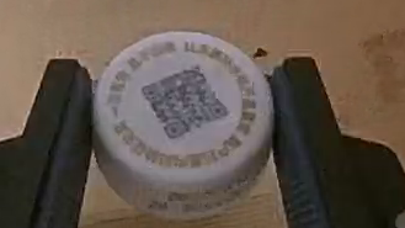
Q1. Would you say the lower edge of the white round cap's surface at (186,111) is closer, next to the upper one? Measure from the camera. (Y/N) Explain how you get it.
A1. Normal (right, down, forward): (0.01, -0.45, -0.89)
Result: Y

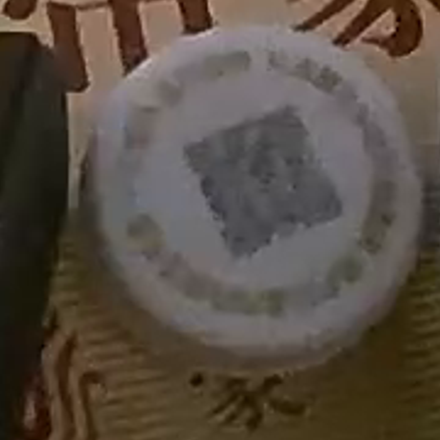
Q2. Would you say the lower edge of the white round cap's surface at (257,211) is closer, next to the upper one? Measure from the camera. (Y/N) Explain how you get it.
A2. Normal (right, down, forward): (0.12, -0.22, -0.97)
Result: Y

